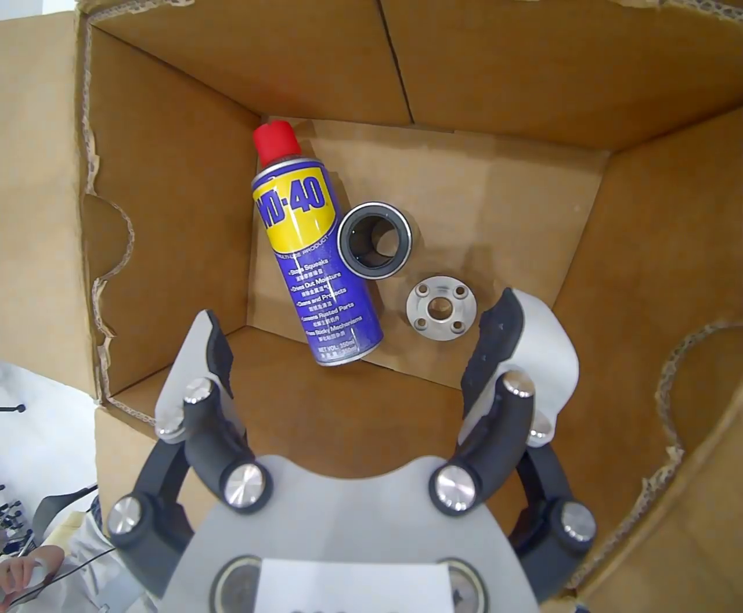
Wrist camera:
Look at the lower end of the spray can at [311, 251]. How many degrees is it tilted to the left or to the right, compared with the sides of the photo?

18° right

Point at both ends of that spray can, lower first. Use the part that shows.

[347, 363] and [270, 122]

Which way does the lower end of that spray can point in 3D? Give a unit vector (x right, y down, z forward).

x=0.27, y=0.94, z=0.23

